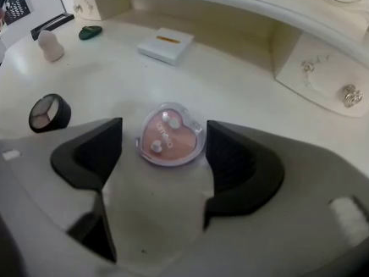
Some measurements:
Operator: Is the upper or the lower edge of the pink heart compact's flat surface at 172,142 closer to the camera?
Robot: The lower edge.
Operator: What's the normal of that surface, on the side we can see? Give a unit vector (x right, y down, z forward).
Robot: (0.09, -0.23, -0.97)
